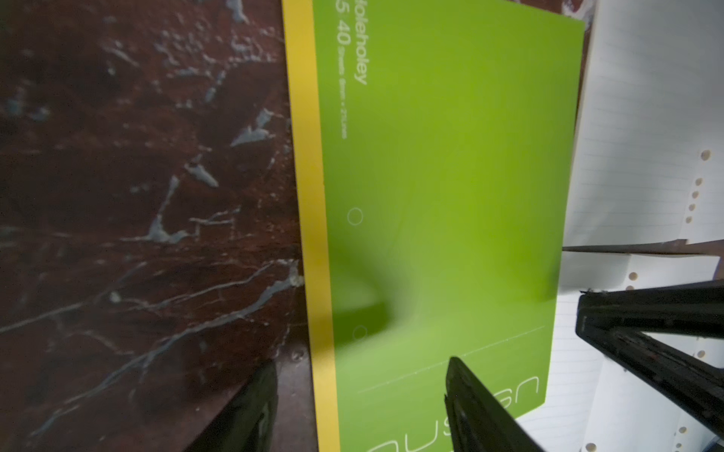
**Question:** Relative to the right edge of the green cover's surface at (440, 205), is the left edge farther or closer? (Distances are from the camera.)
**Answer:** Closer.

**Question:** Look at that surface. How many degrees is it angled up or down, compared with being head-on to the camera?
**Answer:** 7° down.

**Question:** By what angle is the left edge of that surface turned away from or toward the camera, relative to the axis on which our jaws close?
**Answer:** 21° toward.

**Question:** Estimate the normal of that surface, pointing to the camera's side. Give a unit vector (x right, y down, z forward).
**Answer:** x=0.35, y=0.16, z=-0.92

